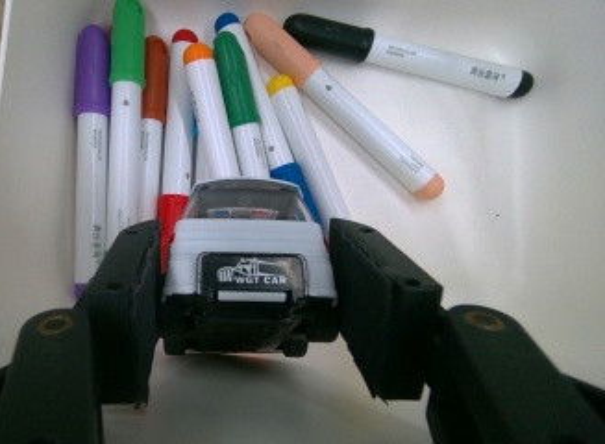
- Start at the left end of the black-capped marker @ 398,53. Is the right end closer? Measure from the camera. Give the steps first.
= Ends: right 531,88; left 284,23
Axis, left to right (right, down, forward): x=0.94, y=0.22, z=0.28
Result: no
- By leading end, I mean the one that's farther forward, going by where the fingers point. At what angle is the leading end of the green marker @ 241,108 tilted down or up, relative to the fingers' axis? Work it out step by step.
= Ends: upper 224,32; lower 257,179
Axis, lower to upper (right, down, forward): x=-0.22, y=-0.97, z=0.07
Fingers: x=-0.21, y=-0.31, z=0.93
Result: up by 65°
